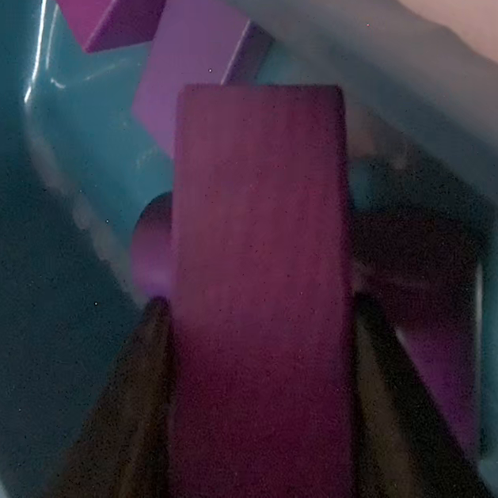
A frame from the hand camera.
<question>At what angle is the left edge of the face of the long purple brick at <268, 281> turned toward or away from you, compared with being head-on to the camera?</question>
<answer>Away from me by 2 deg.</answer>
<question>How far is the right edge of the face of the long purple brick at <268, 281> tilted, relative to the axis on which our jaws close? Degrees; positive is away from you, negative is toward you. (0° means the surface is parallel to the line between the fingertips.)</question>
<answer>-3</answer>
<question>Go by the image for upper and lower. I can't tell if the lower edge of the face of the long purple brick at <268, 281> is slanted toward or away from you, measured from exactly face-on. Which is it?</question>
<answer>Away from me.</answer>
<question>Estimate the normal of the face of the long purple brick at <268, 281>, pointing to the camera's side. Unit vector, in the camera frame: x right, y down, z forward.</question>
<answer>x=-0.07, y=0.10, z=-0.99</answer>
